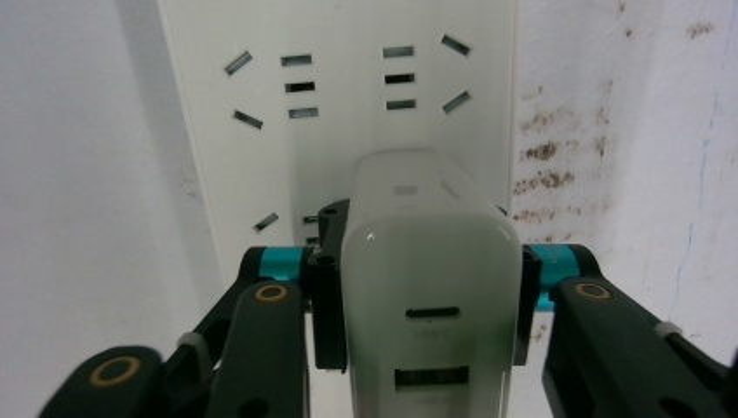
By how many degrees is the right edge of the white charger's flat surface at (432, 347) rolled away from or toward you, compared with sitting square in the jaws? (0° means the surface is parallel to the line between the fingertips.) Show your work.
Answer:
Normal (right, down, forward): (0.03, 0.30, -0.95)
Line between the fingertips: (1.00, 0.01, 0.01)
Result: away by 2 degrees
